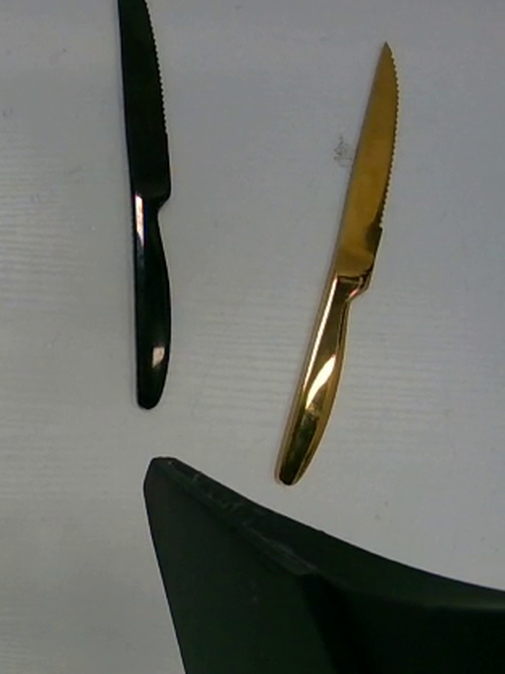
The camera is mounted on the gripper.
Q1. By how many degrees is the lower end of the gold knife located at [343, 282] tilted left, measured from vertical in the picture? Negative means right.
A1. 14

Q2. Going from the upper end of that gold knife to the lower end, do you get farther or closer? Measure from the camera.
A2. closer

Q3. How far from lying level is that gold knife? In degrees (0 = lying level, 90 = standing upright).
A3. 0°

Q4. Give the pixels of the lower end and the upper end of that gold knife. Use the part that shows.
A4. [292, 485] and [404, 43]

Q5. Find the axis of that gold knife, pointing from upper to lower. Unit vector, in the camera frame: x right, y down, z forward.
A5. [-0.21, 0.97, -0.14]

